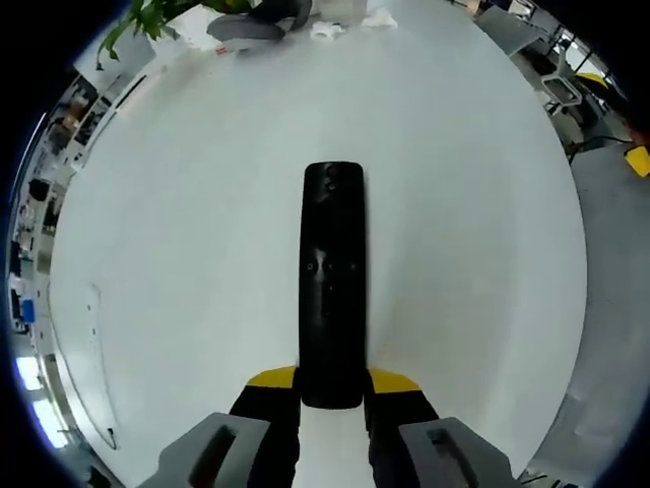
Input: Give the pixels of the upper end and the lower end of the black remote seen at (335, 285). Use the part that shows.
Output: (337, 161) and (332, 409)
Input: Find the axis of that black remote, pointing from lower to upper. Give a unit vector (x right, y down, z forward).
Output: [0.03, -0.97, 0.22]
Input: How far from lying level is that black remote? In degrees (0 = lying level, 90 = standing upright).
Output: 1 degree
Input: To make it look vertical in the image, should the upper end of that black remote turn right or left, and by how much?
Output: Turn it 1 degree left
